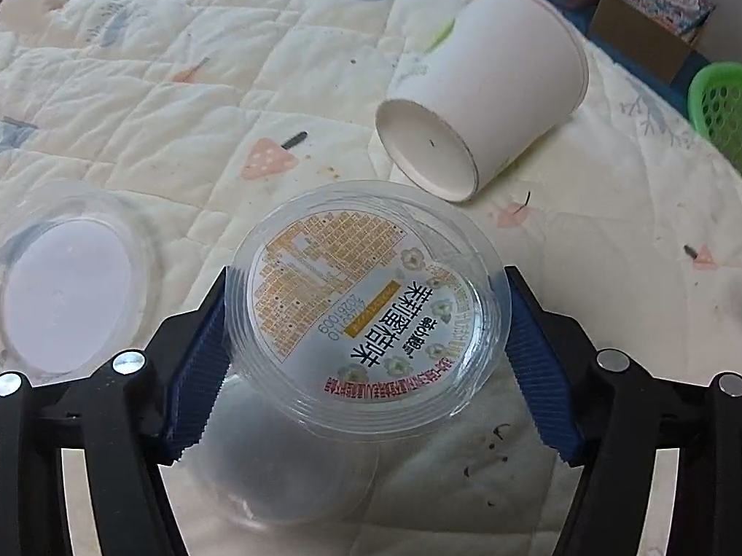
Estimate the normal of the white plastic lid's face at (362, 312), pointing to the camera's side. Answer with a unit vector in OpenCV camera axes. x=0.09, y=-0.48, z=-0.87
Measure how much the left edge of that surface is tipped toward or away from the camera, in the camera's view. toward by 5 degrees
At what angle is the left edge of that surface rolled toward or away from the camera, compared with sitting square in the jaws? toward by 4 degrees
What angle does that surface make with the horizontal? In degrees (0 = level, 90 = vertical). 7 degrees
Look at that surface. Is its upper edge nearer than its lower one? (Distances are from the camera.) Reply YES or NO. NO
